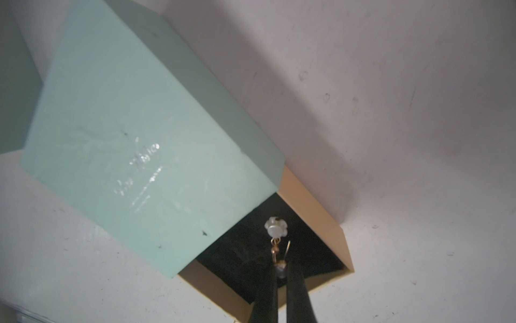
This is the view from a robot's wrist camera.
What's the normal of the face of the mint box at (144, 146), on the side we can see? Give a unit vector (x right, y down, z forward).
x=-0.18, y=0.34, z=-0.92
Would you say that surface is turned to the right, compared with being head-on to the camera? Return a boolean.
false
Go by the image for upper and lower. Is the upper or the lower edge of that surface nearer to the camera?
upper
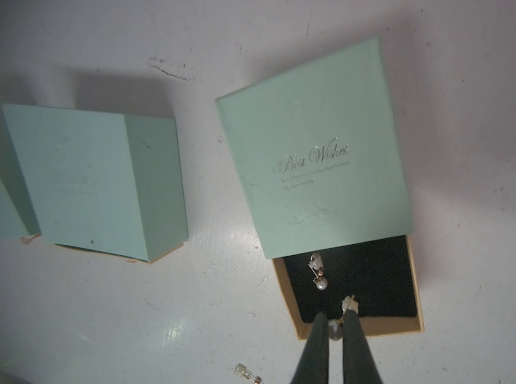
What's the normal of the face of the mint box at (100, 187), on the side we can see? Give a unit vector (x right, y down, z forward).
x=-0.40, y=0.19, z=-0.90
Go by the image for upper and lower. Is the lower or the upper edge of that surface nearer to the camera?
upper
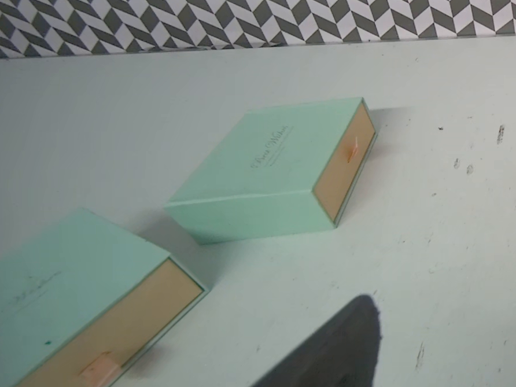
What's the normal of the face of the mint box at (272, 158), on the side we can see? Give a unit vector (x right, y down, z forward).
x=-0.43, y=-0.68, z=-0.59
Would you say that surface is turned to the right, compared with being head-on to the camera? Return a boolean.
false
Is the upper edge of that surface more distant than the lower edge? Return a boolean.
true
